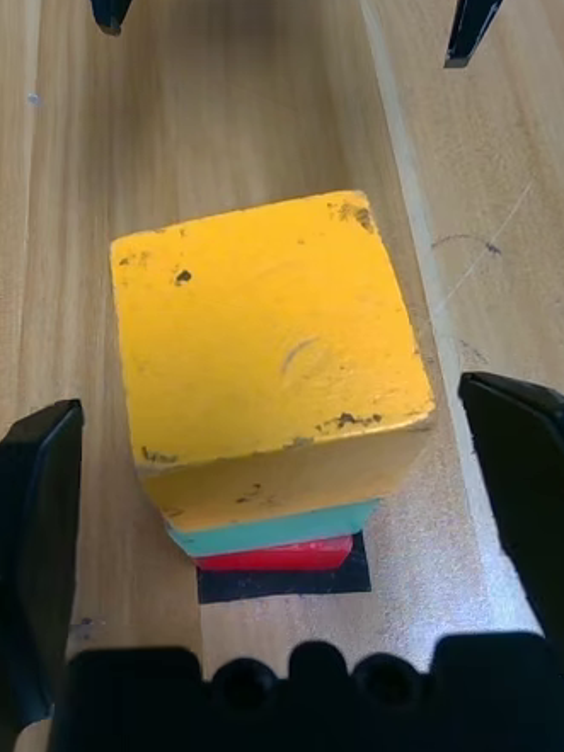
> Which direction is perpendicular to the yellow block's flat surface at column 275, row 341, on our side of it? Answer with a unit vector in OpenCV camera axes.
x=0.01, y=-0.38, z=-0.92
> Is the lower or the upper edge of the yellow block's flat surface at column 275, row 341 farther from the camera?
The upper edge.
